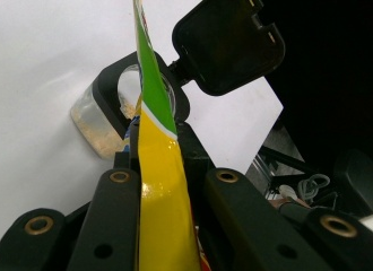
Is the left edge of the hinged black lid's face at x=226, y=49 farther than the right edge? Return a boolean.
true
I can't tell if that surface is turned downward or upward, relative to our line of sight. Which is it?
down
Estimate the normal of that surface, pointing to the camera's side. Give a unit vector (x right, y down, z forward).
x=-0.44, y=0.46, z=-0.77
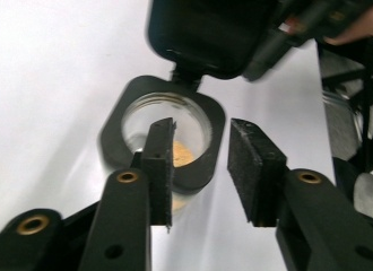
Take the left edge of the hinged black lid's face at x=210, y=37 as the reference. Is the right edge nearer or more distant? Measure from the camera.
nearer
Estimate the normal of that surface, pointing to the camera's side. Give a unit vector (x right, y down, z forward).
x=-0.26, y=0.70, z=-0.67
